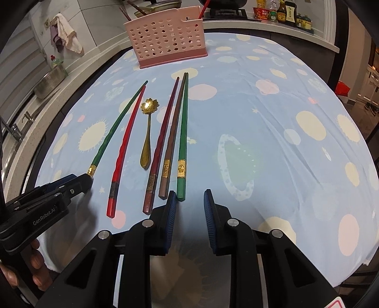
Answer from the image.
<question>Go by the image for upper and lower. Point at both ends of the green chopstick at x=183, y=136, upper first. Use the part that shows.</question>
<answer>x=187, y=73 and x=180, y=201</answer>
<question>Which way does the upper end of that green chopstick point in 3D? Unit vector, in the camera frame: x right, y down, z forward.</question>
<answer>x=0.01, y=-0.83, z=0.56</answer>
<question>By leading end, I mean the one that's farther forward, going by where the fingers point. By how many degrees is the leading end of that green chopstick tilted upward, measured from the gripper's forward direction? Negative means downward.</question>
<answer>43</answer>
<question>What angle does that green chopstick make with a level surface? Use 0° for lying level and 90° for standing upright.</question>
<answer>1°.</answer>
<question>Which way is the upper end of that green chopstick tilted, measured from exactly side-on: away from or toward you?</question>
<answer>Away.</answer>
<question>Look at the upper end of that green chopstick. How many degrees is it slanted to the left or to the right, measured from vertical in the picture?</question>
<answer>3° right.</answer>
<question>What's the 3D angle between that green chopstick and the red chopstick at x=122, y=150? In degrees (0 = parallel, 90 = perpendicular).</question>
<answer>3°.</answer>
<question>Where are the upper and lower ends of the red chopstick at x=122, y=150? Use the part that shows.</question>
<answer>x=145, y=85 and x=110, y=217</answer>
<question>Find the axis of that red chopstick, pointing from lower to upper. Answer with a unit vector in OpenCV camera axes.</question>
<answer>x=-0.04, y=-0.82, z=0.57</answer>
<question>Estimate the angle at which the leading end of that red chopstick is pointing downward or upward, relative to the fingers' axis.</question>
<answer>42° up.</answer>
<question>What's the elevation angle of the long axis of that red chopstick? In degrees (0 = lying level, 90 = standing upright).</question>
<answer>1°.</answer>
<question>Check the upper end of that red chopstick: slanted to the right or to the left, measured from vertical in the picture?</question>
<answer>Right.</answer>
